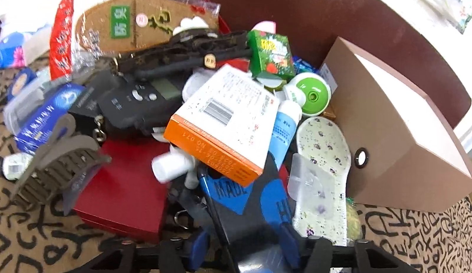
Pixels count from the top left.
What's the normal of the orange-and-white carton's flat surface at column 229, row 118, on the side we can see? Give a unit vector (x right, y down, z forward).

x=0.52, y=-0.57, z=-0.63

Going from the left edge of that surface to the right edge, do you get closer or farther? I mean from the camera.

farther

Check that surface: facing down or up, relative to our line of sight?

up

